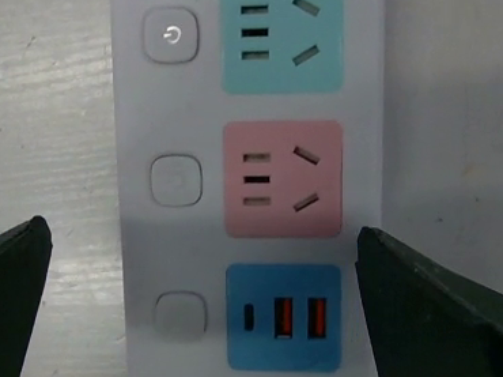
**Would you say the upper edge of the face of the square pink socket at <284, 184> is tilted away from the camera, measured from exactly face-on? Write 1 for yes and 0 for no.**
0

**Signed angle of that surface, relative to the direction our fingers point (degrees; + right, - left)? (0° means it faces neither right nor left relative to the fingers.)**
-7

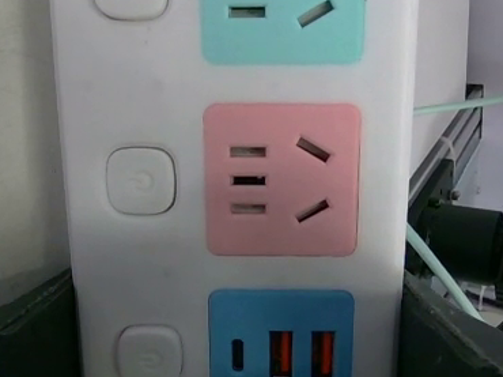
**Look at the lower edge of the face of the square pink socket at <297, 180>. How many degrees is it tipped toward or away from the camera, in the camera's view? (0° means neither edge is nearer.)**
8° away

